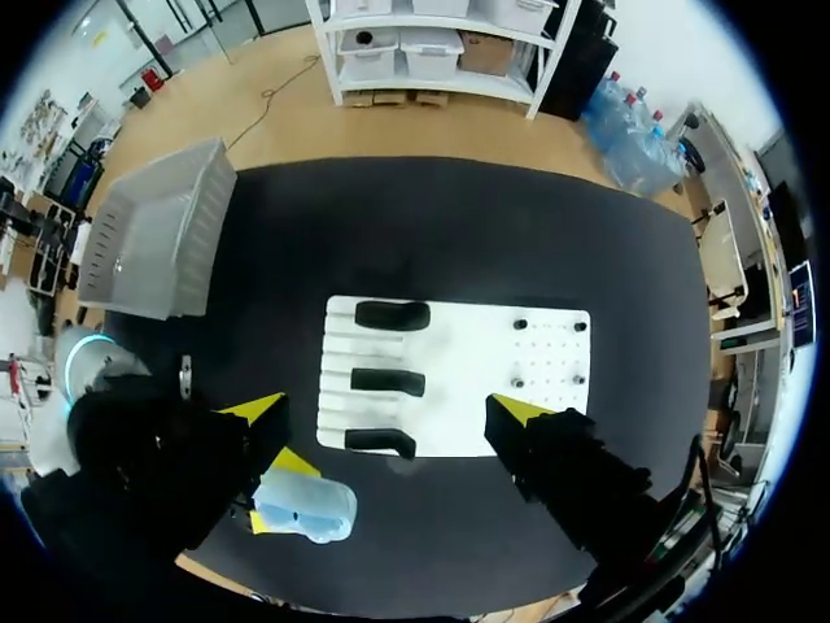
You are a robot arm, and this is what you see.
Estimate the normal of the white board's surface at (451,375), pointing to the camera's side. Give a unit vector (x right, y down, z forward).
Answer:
x=0.03, y=-0.15, z=-0.99
